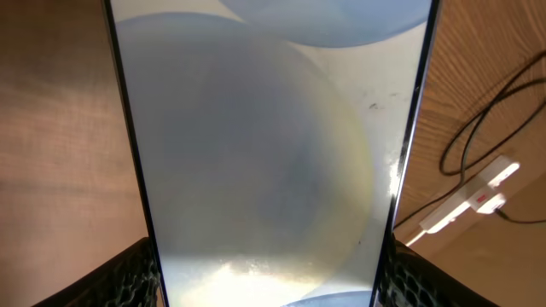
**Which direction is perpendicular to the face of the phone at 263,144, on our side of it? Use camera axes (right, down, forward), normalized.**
(-0.02, 0.34, -0.94)

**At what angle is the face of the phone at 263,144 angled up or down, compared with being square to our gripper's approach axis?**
6 degrees up

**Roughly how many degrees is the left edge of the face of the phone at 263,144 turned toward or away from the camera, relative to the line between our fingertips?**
1 degree away

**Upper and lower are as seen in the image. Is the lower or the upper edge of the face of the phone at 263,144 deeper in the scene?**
lower

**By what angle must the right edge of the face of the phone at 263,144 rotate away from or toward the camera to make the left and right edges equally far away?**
turn it 3 degrees away from the camera

